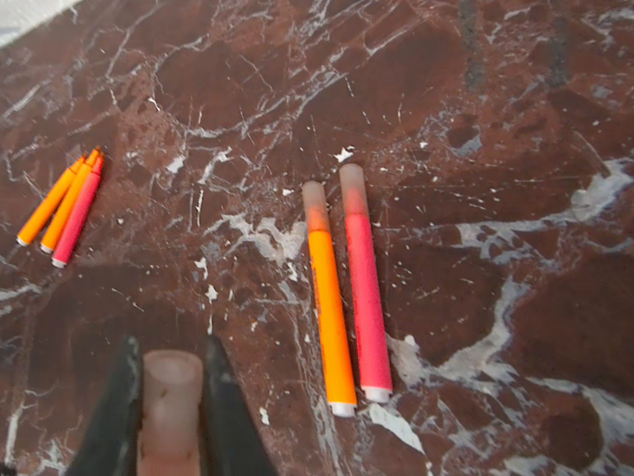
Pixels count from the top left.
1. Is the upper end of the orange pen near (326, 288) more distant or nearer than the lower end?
more distant
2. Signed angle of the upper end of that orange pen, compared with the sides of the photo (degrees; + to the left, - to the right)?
8
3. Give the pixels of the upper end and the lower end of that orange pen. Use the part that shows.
(312, 181) and (343, 416)
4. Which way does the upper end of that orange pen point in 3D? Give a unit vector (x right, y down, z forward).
[-0.09, -0.94, 0.34]
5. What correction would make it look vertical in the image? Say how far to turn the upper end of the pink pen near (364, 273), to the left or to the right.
turn it 6 degrees to the right
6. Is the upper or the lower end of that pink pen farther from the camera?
the upper end
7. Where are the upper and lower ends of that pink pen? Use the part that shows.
(351, 164) and (378, 402)
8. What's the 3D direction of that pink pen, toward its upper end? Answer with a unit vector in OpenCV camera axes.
[-0.02, -0.95, 0.32]
